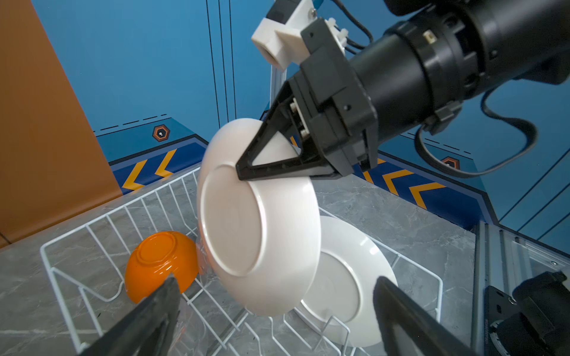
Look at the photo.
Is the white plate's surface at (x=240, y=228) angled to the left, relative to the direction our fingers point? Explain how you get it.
Normal (right, down, forward): [-0.60, 0.06, -0.80]
Fingers: [-0.04, -0.46, 0.89]
Result: Yep.
